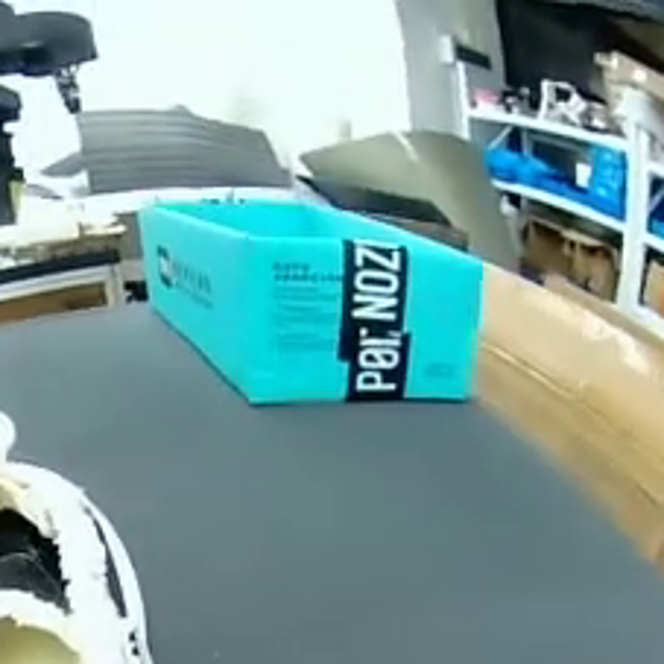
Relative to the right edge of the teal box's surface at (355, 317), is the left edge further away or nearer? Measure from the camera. nearer
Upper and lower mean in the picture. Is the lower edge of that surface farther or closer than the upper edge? farther
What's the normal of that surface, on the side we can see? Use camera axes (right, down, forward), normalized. [0.46, 0.30, -0.83]
